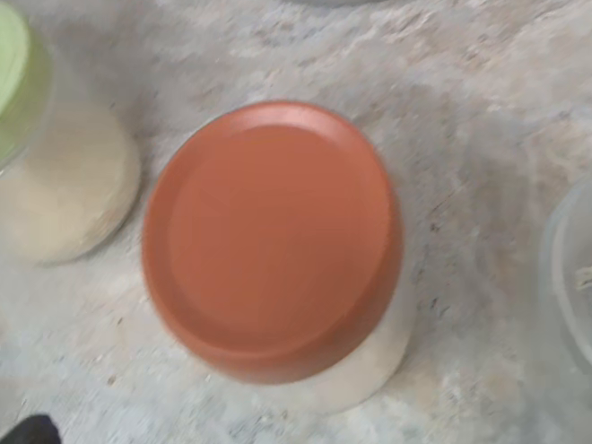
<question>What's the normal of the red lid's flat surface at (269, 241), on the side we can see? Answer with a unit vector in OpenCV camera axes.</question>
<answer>[-0.29, -0.34, -0.90]</answer>
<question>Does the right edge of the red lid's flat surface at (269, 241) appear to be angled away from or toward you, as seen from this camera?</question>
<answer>Toward me</answer>
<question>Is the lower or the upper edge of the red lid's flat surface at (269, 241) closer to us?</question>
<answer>The lower edge</answer>
